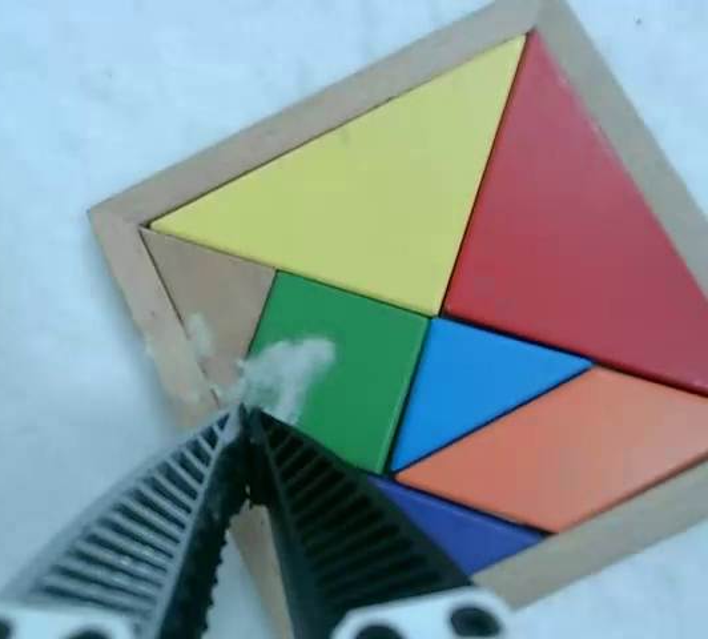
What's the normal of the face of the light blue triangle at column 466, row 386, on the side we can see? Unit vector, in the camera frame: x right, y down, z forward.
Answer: x=0.01, y=-0.13, z=-0.99
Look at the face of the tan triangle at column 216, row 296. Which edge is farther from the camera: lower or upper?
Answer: the upper edge
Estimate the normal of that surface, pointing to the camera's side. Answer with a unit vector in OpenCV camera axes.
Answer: x=0.00, y=-0.13, z=-0.99
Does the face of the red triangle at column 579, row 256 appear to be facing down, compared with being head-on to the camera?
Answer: no
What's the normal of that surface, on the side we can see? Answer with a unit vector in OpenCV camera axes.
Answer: x=0.00, y=-0.18, z=-0.98
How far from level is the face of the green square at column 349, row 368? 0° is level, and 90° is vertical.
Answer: 1°
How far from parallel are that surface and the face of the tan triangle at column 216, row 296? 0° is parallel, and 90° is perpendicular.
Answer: 3°
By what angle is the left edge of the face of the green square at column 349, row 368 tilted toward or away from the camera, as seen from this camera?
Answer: away from the camera by 3°
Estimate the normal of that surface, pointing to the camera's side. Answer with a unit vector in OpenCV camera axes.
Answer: x=-0.05, y=-0.14, z=-0.99
